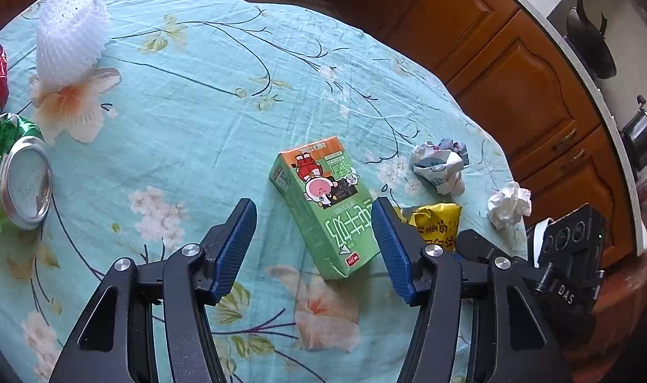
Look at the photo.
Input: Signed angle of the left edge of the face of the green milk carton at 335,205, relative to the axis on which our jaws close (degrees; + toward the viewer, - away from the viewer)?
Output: 24
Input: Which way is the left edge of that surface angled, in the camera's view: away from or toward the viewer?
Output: Toward the viewer
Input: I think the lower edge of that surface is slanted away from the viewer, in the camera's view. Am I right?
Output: No
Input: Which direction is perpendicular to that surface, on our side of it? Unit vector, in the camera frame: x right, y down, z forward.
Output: x=0.46, y=-0.38, z=-0.80
